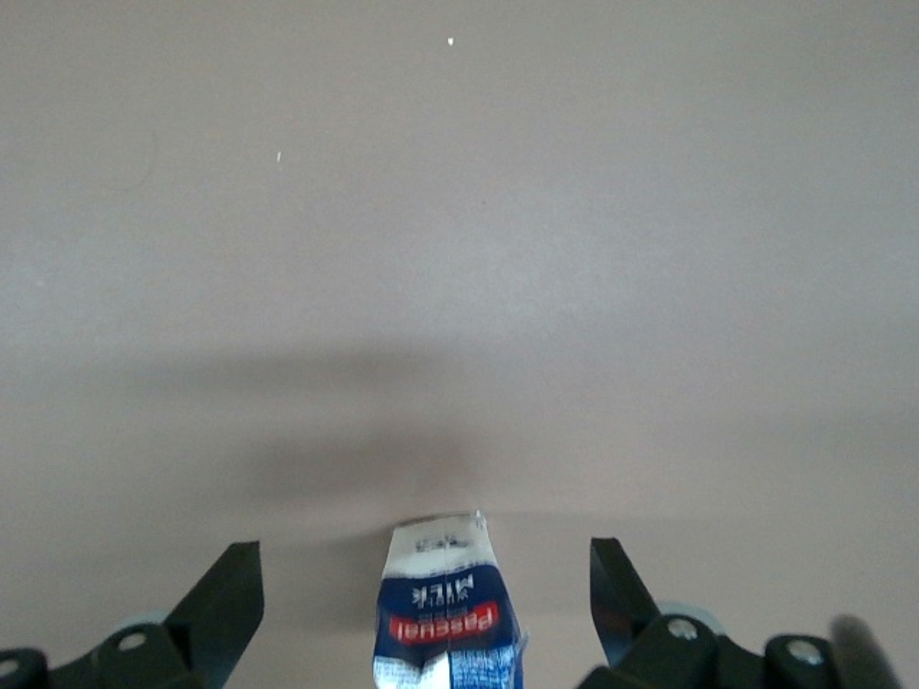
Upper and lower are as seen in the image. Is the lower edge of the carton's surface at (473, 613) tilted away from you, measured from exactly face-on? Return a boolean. False
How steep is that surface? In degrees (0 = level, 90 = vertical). 90°
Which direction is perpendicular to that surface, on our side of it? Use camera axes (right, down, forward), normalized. x=-0.13, y=-0.99, z=-0.05
